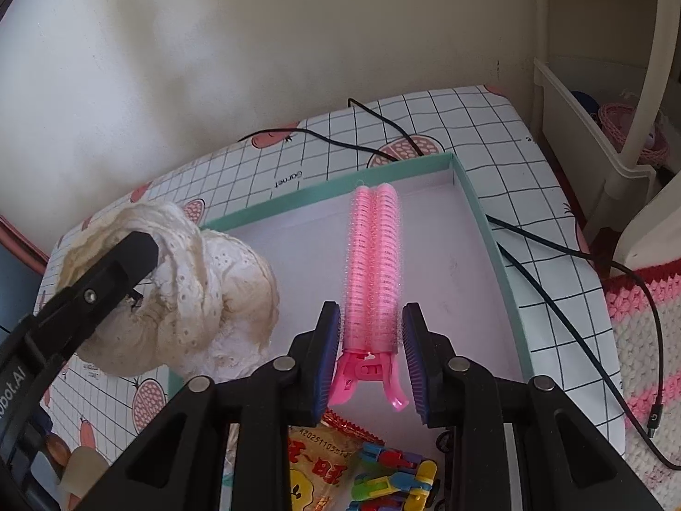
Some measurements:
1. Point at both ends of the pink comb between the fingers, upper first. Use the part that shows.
(374,183) and (363,408)
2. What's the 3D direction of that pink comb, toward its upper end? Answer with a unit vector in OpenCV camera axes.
(0.09, -0.93, 0.36)
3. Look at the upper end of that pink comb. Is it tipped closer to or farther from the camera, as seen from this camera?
Farther
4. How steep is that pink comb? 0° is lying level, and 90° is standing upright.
6 degrees
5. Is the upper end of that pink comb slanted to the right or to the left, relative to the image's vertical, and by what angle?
Right by 3 degrees
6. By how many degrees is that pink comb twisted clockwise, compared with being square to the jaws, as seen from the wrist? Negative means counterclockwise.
4
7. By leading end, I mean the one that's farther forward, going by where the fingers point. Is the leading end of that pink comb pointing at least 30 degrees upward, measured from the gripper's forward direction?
Yes
